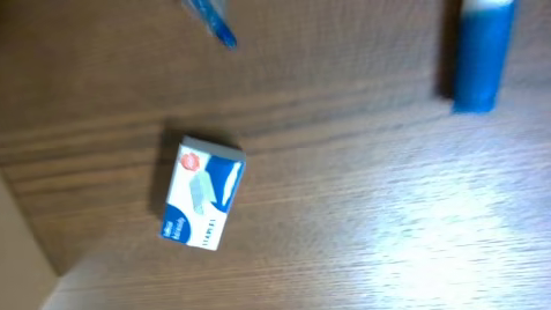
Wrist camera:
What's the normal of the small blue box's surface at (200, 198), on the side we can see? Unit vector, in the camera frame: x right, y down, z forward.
[0.07, 0.36, -0.93]

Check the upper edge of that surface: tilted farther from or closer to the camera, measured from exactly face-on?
Closer

